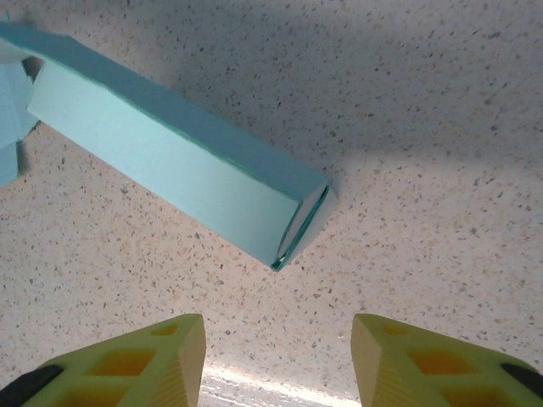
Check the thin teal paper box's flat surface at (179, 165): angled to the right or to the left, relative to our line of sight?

To the left

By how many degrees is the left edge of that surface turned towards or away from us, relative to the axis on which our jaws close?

Away from us by 15 degrees

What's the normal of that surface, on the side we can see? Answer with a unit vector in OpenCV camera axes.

x=-0.27, y=0.20, z=-0.94

